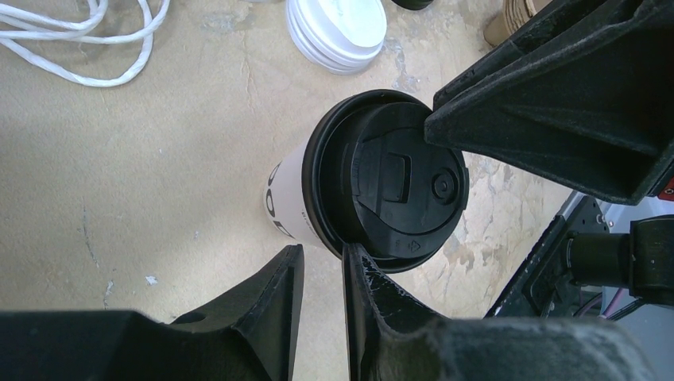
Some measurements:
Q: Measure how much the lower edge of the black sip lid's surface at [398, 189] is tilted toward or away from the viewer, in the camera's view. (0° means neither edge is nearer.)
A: 4° toward the viewer
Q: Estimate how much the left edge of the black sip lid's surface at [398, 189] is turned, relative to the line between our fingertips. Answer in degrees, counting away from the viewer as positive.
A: -29
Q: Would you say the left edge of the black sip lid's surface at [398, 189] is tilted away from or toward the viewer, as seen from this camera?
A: toward the viewer
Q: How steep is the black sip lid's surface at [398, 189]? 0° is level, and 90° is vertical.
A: 3°
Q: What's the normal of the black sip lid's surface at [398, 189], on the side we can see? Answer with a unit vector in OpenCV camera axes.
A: x=0.48, y=-0.05, z=-0.88
